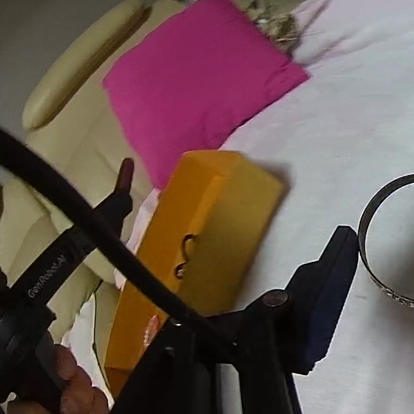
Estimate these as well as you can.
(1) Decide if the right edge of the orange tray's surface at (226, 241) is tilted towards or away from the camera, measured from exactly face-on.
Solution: away
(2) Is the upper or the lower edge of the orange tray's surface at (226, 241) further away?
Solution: lower
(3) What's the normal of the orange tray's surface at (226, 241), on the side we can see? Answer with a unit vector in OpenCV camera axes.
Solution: (0.38, 0.12, -0.92)
